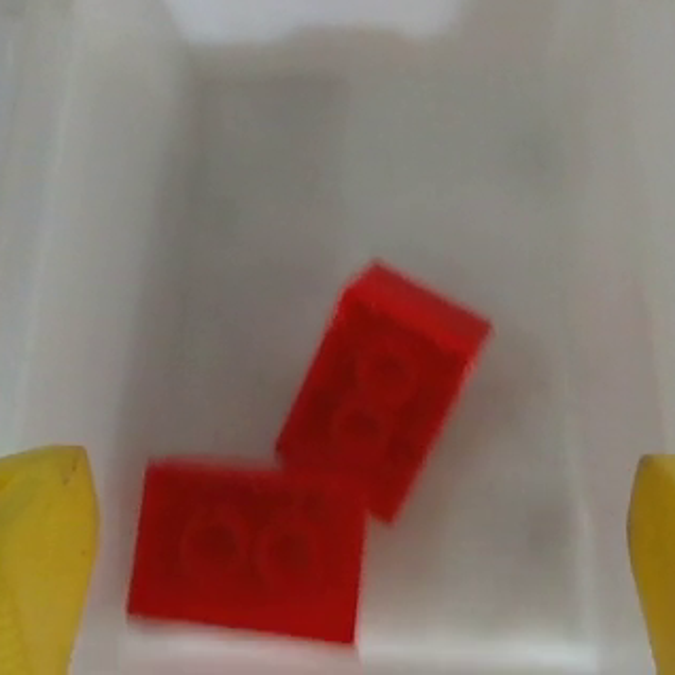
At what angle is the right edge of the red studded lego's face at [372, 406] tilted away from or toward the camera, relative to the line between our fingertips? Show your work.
Normal (right, down, forward): x=-0.22, y=-0.08, z=-0.97
Line between the fingertips: x=1.00, y=0.01, z=-0.04
Result: 11 deg toward
